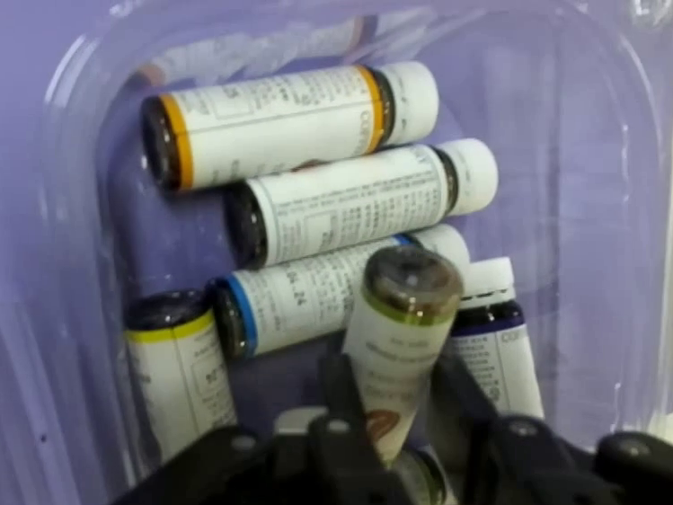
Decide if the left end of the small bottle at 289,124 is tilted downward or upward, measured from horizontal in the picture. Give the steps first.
Ends: left 144,149; right 438,97
Result: down
